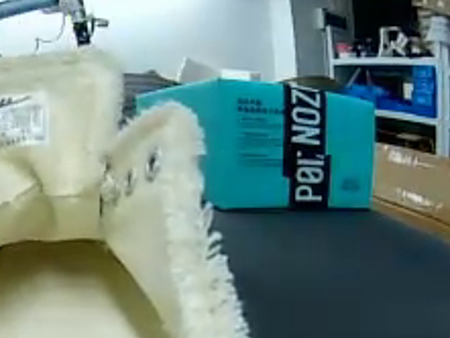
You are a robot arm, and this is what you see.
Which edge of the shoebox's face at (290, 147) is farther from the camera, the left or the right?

right

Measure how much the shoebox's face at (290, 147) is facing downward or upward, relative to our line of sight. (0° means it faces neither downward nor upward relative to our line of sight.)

down by 6 deg

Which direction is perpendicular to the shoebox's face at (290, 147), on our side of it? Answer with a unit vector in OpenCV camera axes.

x=0.42, y=0.12, z=-0.90

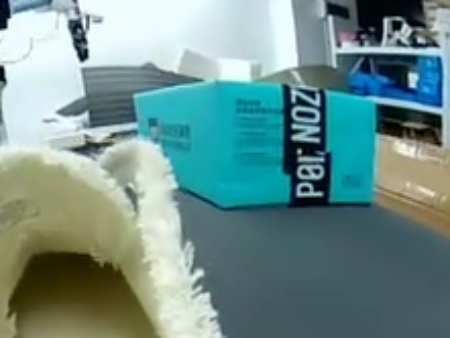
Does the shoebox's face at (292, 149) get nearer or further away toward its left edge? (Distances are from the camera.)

nearer

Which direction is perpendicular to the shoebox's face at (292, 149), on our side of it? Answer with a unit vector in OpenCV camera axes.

x=0.42, y=0.13, z=-0.90

